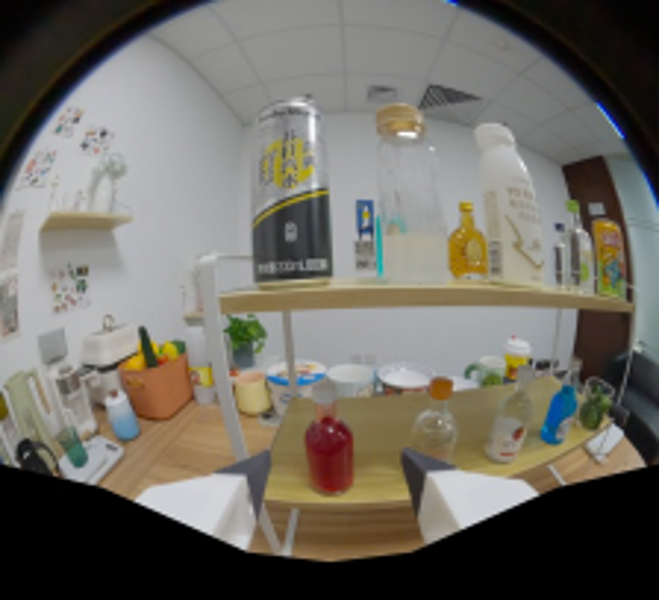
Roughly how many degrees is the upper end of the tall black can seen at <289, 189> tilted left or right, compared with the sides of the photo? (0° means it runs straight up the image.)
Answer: 2° left
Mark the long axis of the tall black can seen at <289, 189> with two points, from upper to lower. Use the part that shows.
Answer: <287, 98> and <295, 285>
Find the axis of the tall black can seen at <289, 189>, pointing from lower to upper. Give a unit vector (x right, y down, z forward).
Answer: x=-0.06, y=-0.99, z=-0.11
